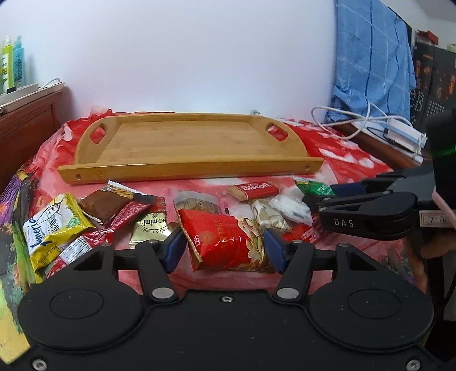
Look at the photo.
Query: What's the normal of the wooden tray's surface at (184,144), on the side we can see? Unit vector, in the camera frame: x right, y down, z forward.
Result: x=0.09, y=-0.86, z=-0.51
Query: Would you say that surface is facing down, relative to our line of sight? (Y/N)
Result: N
